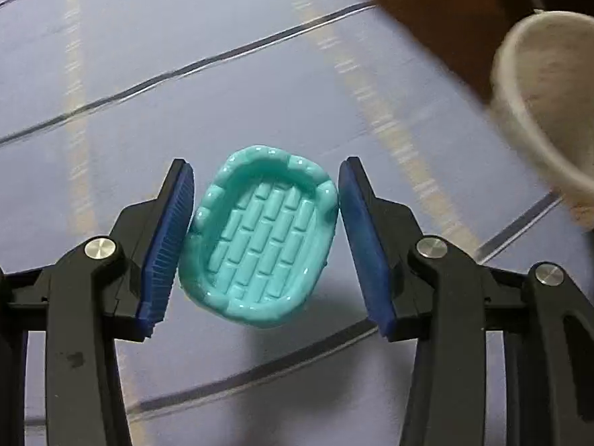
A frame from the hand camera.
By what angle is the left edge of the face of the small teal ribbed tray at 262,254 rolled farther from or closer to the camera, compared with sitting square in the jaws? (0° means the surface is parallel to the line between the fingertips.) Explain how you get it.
Normal (right, down, forward): x=0.05, y=-0.35, z=-0.93
Line between the fingertips: x=1.00, y=-0.01, z=0.10
Result: farther from the camera by 2 degrees
